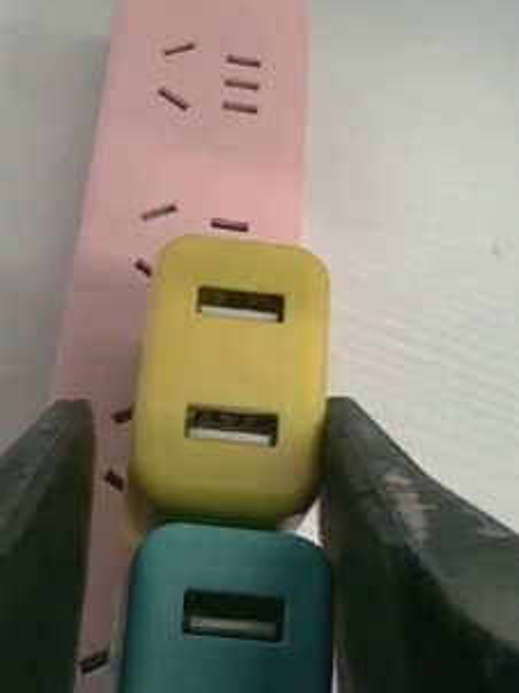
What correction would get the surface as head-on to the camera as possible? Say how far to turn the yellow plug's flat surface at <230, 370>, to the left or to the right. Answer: turn it to the left by 6 degrees
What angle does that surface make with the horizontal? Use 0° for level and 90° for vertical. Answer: 6 degrees
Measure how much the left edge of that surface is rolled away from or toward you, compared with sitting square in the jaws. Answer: toward me by 5 degrees
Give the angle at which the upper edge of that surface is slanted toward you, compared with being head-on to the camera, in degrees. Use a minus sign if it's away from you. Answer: -21
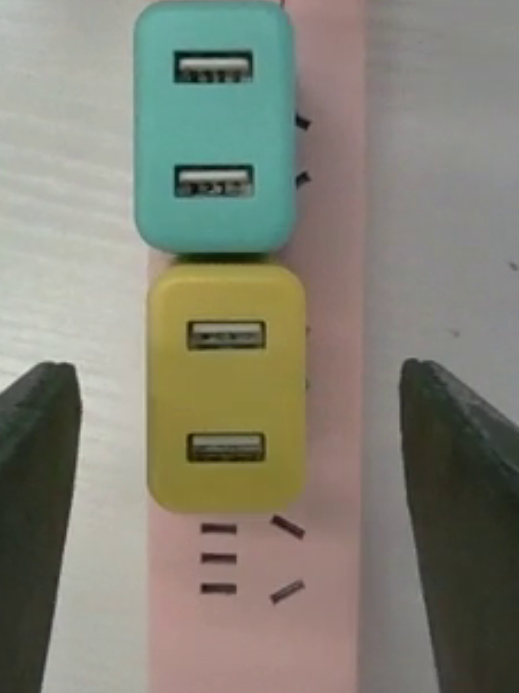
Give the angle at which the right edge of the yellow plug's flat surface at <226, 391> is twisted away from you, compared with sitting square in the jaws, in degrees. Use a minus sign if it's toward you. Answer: 2
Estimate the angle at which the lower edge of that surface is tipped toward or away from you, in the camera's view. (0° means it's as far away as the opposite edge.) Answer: away from me by 9 degrees
